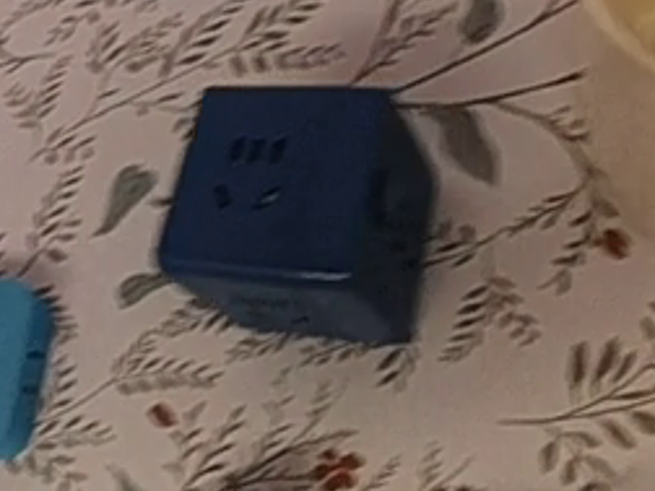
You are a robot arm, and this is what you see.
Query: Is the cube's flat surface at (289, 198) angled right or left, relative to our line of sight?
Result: Left
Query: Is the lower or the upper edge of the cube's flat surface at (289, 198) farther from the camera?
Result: Upper
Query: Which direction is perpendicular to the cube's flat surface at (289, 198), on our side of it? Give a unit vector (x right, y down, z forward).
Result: x=-0.33, y=-0.36, z=-0.87
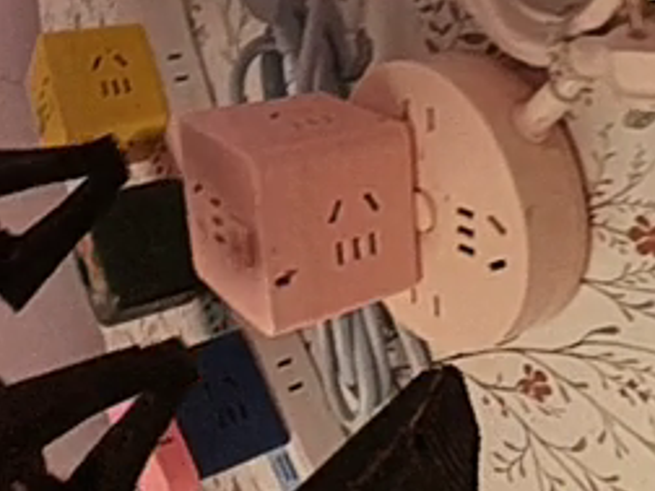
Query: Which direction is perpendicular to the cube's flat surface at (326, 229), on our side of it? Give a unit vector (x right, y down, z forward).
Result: x=0.53, y=0.30, z=-0.79
